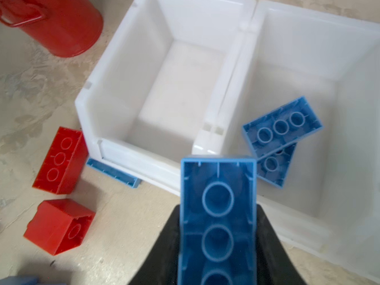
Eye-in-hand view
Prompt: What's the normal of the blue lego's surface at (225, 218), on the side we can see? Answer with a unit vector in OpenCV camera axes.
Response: (-0.09, -0.04, -1.00)

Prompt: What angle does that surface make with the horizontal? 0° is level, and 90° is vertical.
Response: 12°

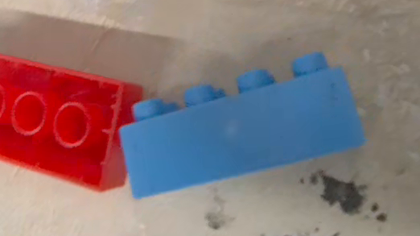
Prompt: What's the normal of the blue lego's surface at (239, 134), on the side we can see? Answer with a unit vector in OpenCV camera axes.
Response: (-0.22, -0.02, -0.98)

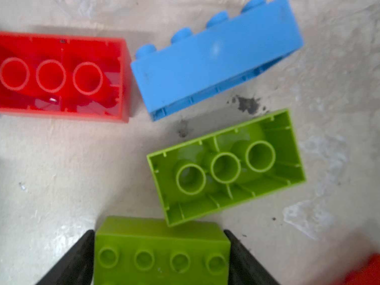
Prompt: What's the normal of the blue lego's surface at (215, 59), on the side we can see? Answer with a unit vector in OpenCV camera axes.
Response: (0.17, 0.00, -0.98)

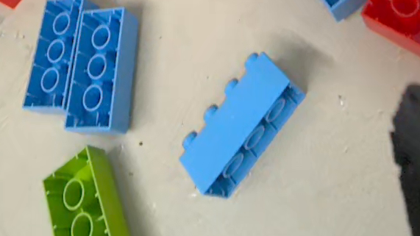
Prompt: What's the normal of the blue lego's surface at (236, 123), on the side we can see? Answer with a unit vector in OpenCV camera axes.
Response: (-0.40, -0.15, -0.90)

